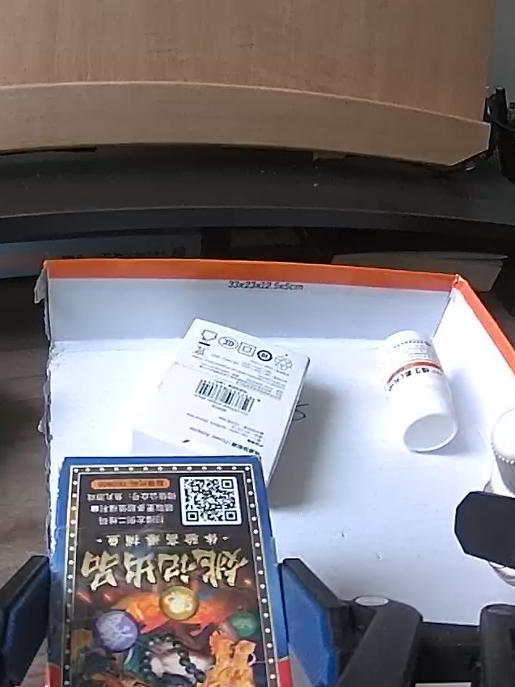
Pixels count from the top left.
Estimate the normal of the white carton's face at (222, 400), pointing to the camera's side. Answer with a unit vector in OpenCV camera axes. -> x=0.20, y=-0.73, z=-0.66
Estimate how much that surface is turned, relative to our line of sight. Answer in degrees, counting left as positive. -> -12
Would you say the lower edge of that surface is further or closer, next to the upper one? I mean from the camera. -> Closer.
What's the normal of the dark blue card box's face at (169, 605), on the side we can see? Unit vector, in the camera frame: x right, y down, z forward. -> x=0.14, y=-0.72, z=-0.68
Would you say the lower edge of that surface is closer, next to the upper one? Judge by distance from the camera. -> Yes.
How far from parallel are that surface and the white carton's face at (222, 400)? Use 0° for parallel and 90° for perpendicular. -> 4 degrees.
